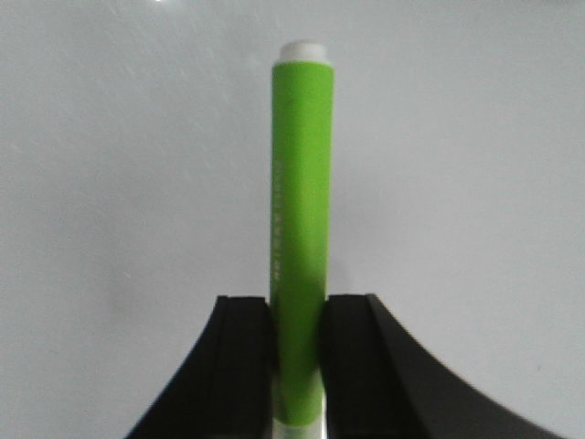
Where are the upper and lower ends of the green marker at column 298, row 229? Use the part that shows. column 301, row 41 and column 295, row 426
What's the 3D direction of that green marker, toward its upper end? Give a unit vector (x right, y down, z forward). x=0.01, y=-0.98, z=-0.20
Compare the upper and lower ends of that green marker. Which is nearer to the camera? the upper end
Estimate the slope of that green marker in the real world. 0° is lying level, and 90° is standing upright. 9°
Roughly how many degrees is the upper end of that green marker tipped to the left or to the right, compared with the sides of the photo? to the right by 1°
